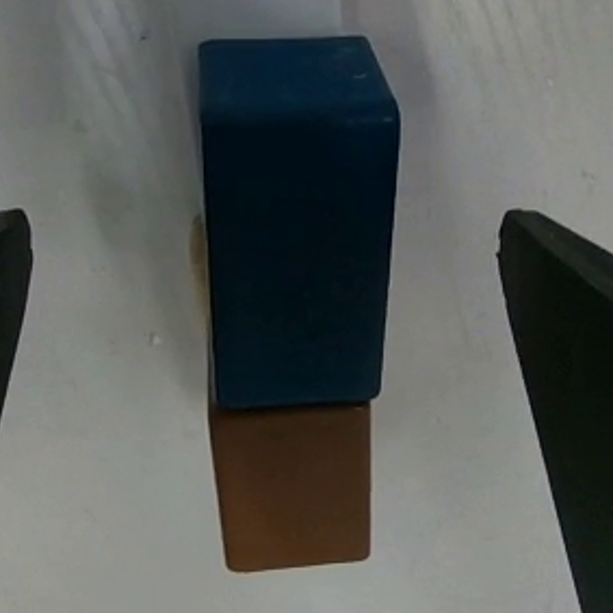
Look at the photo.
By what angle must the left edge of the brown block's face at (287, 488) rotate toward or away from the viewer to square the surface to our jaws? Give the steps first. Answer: Normal (right, down, forward): [0.08, 0.62, -0.78]
Line between the fingertips: [1.00, 0.00, 0.03]
Result: turn it 3° away from the viewer
